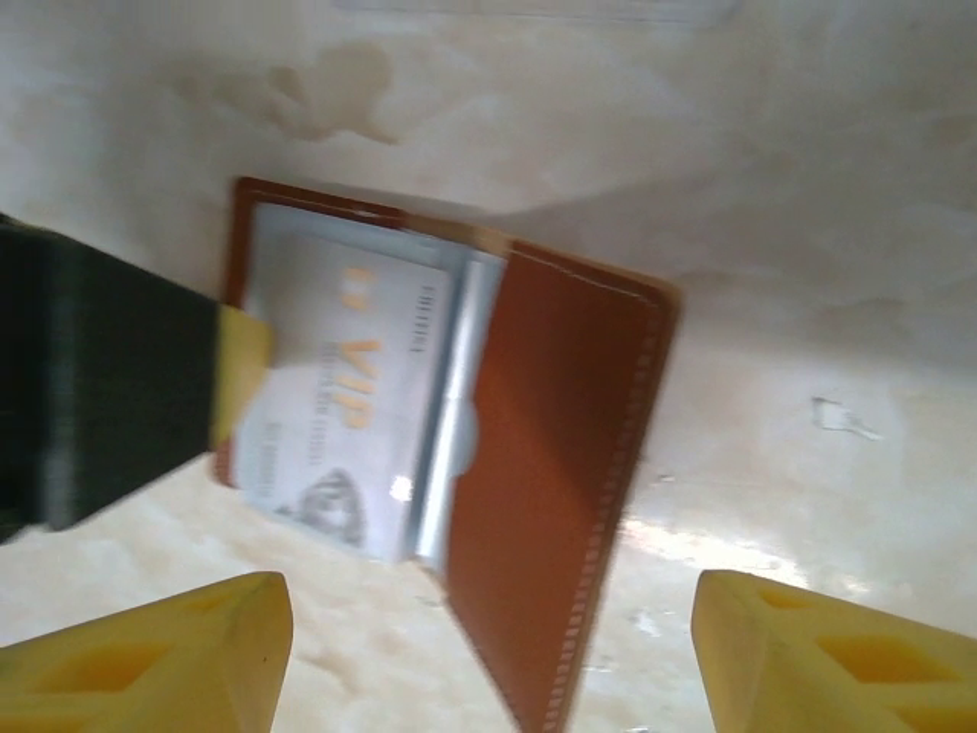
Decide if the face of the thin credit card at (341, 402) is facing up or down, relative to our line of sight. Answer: down
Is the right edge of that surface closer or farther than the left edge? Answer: closer
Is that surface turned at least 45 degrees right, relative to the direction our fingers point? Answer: nope
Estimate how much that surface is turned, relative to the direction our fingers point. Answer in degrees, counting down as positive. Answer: -14
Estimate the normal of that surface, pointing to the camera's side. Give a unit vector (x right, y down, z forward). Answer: (-0.39, 0.17, -0.90)
